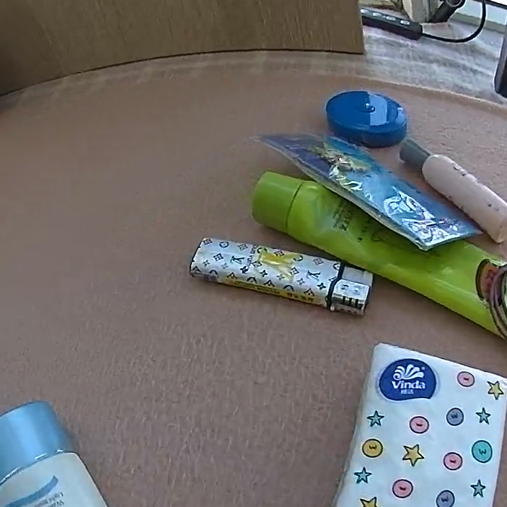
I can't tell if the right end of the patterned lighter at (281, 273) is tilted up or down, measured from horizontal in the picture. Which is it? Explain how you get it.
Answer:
Ends: right (369, 297); left (191, 254)
Result: down
